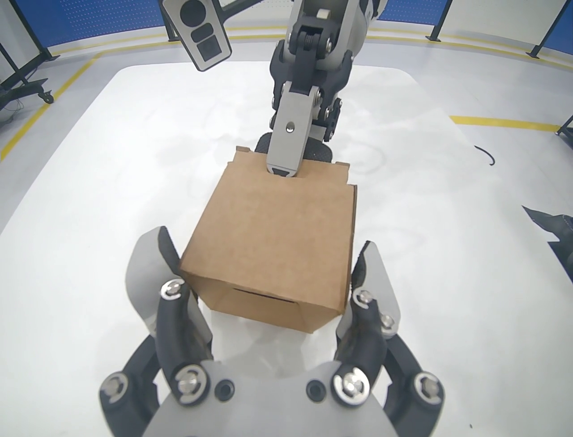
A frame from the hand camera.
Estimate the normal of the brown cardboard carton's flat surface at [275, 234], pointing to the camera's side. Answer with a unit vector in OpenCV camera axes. x=0.07, y=-0.62, z=-0.78
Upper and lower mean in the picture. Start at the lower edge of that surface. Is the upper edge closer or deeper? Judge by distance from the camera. Deeper.
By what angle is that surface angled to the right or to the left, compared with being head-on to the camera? 2 deg right.
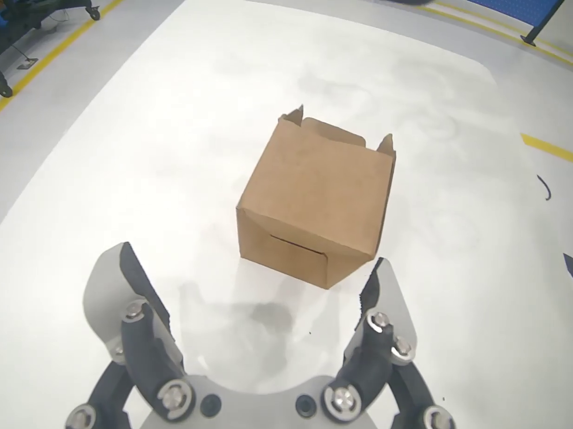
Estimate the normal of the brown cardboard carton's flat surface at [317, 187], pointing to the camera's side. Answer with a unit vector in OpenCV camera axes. x=0.14, y=-0.53, z=-0.84
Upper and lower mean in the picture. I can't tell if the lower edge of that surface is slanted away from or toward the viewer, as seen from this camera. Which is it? Toward.
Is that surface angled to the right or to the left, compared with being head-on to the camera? Right.
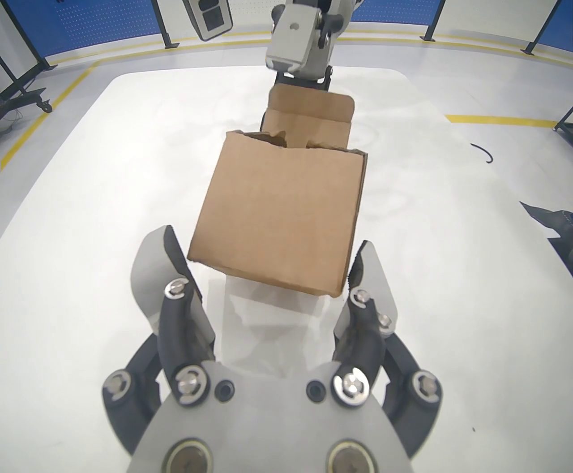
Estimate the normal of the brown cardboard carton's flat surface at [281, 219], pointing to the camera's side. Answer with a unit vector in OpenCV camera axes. x=0.01, y=-0.27, z=-0.96
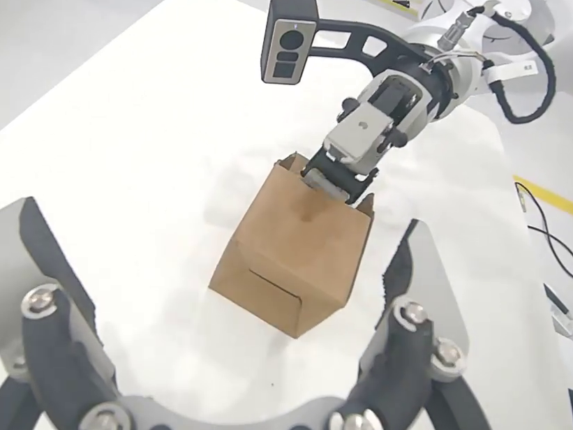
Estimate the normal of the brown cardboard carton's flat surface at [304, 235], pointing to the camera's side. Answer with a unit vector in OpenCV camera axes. x=0.34, y=-0.56, z=-0.75
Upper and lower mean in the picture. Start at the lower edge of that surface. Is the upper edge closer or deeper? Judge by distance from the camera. Deeper.
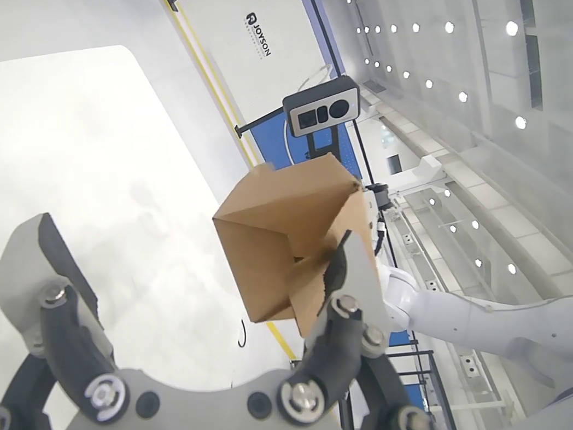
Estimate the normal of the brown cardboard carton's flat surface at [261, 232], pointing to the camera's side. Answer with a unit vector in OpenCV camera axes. x=-0.02, y=0.31, z=-0.95
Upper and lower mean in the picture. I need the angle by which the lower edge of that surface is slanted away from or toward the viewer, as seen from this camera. 22 deg away.
